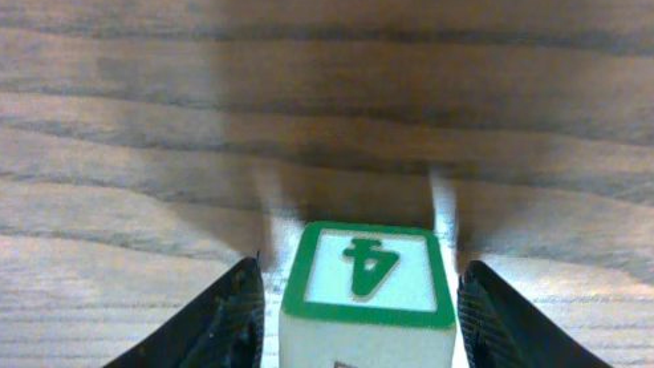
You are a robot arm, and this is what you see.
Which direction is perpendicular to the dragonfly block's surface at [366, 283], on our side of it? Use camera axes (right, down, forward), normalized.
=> (-0.02, -0.85, -0.52)
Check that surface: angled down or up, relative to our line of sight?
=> Up
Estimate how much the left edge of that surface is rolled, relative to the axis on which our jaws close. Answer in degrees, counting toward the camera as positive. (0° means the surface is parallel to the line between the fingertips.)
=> 1
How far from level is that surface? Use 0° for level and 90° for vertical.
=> 84°
